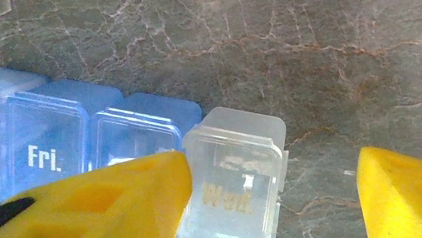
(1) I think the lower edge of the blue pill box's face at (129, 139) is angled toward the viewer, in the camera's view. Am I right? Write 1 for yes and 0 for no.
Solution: 0
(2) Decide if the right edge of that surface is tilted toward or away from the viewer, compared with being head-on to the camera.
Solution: toward the viewer
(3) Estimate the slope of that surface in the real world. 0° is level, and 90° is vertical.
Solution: 1°
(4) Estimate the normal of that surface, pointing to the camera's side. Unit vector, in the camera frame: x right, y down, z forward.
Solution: x=-0.30, y=0.38, z=-0.88
